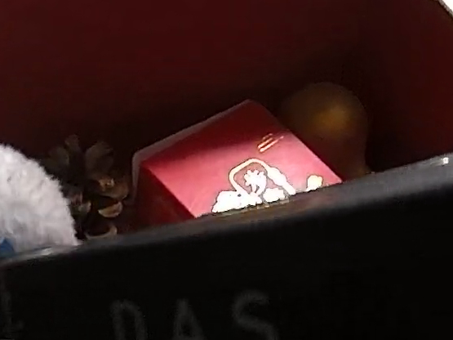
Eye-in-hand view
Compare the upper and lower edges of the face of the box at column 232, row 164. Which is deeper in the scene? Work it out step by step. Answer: Normal (right, down, forward): [0.19, -0.65, -0.74]
Result: upper
